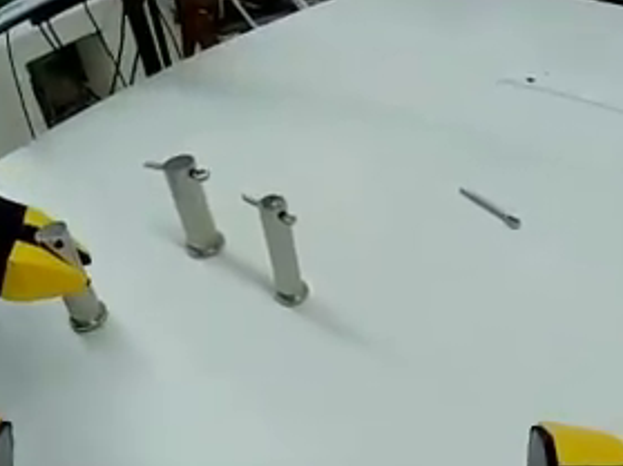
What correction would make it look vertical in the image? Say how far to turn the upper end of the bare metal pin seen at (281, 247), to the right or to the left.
turn it 12° to the right
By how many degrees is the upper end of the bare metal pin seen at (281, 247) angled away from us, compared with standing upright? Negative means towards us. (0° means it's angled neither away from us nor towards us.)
0
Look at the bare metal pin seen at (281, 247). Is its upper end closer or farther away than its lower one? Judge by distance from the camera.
closer
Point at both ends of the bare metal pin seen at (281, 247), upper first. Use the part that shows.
(269, 189) and (293, 306)
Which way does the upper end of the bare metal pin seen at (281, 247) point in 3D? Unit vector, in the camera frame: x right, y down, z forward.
(-0.12, -0.78, -0.62)
